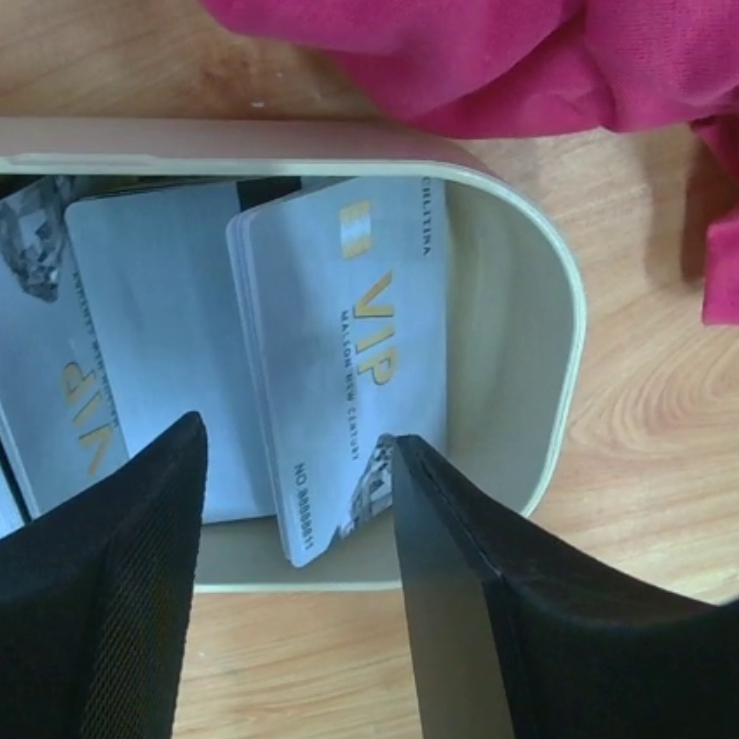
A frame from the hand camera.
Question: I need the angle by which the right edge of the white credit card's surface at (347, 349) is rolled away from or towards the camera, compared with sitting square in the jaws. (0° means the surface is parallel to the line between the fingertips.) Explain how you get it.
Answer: Normal (right, down, forward): (0.65, 0.35, -0.67)
Line between the fingertips: (1.00, 0.02, 0.08)
Result: away by 37 degrees

